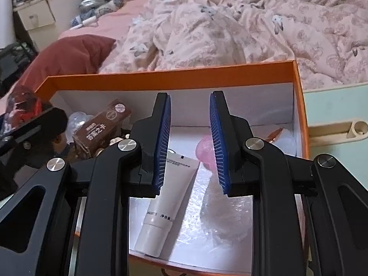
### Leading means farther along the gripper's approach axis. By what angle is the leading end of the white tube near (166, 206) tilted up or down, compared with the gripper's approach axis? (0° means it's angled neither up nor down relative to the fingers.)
18 degrees up

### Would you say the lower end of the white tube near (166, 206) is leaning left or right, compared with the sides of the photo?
Left

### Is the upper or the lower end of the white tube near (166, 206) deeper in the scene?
The upper end

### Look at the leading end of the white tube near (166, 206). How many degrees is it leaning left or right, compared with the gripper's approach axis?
21 degrees right

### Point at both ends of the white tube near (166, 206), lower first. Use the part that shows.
(141, 254) and (189, 156)

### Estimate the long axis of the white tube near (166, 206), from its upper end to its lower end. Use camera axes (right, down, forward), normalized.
x=-0.37, y=0.78, z=-0.50

